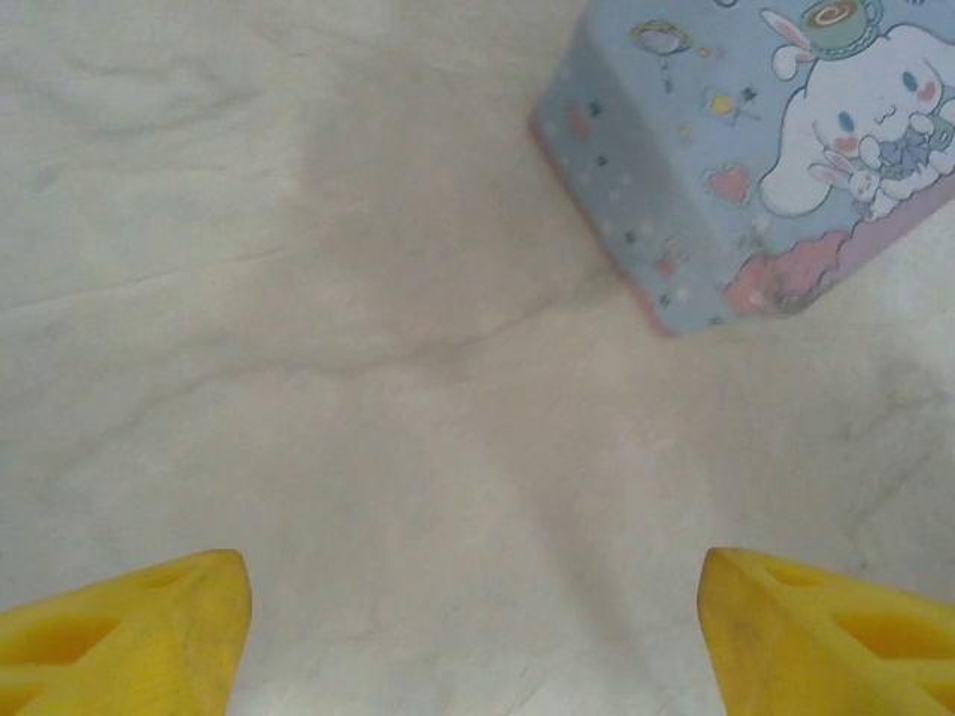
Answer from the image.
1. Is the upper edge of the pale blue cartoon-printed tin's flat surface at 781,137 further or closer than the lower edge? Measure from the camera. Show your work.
Normal (right, down, forward): [0.20, -0.10, -0.97]
Result: further
